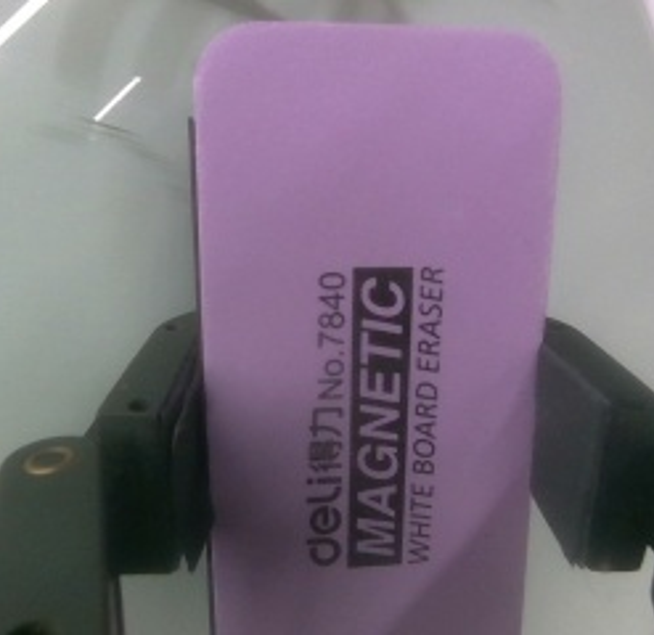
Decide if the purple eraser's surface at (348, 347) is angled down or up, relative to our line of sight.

Down

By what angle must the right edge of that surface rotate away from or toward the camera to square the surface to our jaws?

Turn it toward the camera by 3 deg

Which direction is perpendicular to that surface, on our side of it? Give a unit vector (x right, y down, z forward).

(0.08, 0.13, -0.99)

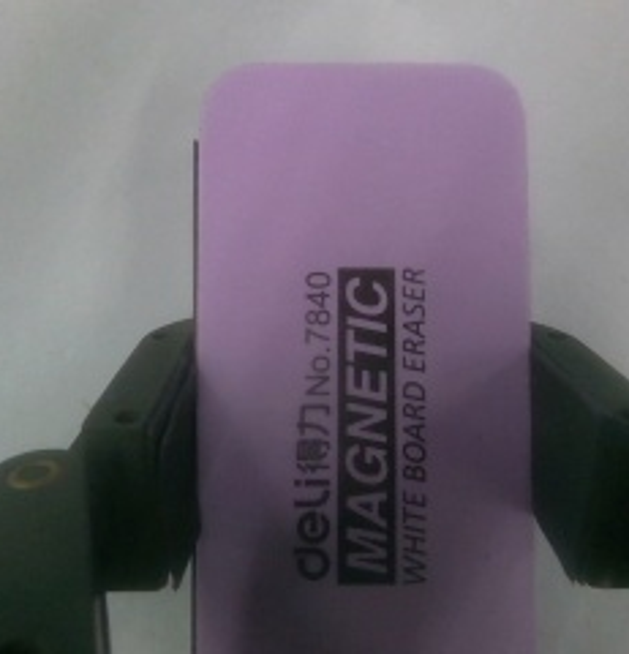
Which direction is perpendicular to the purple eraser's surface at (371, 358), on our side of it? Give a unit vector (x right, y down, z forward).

(0.07, -0.01, -1.00)

